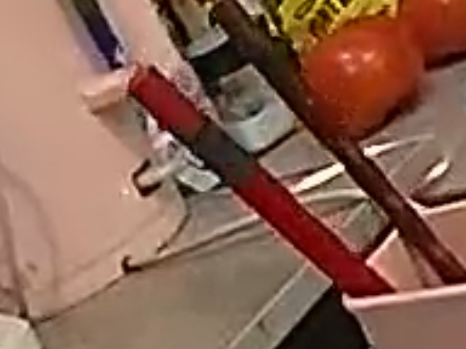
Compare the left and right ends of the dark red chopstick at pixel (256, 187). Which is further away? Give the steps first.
Ends: left (132, 69); right (382, 304)
Axis, right to left (right, down, forward): (-0.73, -0.67, -0.16)
Result: the right end
